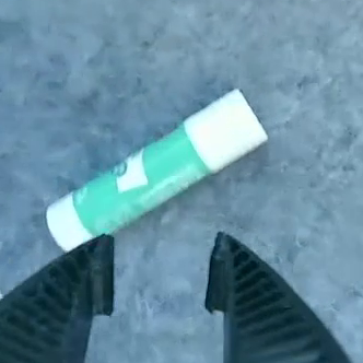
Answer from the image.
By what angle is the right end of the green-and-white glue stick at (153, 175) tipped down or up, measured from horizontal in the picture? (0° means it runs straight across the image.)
30 degrees up

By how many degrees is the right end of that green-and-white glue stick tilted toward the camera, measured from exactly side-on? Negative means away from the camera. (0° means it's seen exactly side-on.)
13

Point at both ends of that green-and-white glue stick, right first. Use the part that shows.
(255, 115) and (52, 234)

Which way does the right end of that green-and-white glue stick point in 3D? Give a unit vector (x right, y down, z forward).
x=0.85, y=-0.49, z=-0.17

